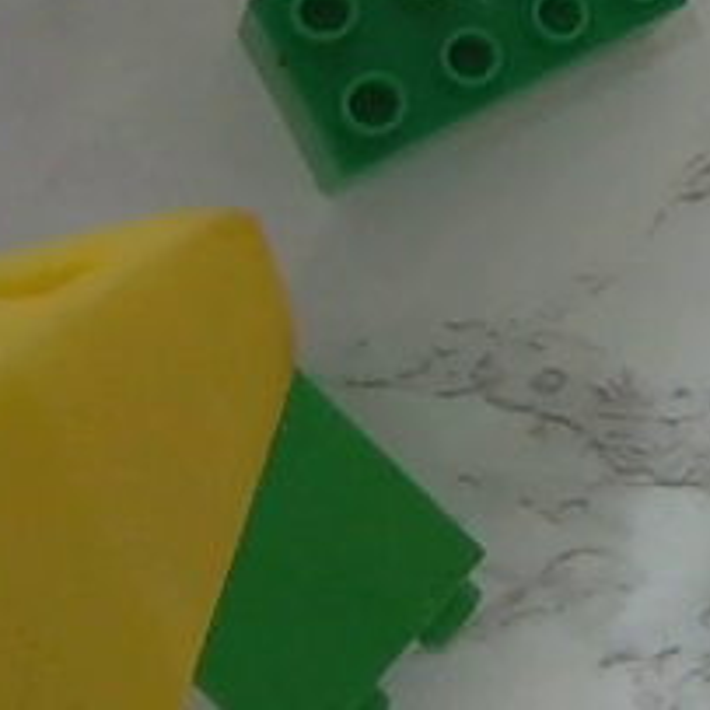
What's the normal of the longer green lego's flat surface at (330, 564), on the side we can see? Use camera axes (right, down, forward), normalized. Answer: x=0.15, y=-0.06, z=-0.99
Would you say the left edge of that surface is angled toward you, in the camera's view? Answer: yep
